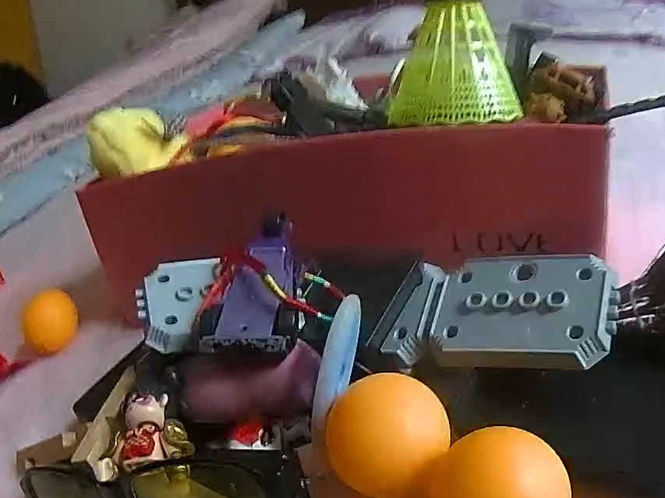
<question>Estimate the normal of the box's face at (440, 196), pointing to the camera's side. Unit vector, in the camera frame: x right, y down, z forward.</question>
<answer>[-0.35, 0.41, -0.84]</answer>
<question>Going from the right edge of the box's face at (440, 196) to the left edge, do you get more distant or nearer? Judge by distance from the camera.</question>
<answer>more distant</answer>
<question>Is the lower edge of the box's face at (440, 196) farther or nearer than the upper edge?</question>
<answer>farther</answer>
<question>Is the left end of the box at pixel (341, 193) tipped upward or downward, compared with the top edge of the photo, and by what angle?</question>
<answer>down by 4 degrees</answer>
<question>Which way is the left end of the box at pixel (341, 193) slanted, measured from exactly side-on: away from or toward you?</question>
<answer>away</answer>
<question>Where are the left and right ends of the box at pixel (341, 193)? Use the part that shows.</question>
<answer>(80, 231) and (607, 194)</answer>
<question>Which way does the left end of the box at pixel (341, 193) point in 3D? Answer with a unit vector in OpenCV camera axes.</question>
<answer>[-0.91, 0.01, 0.42]</answer>
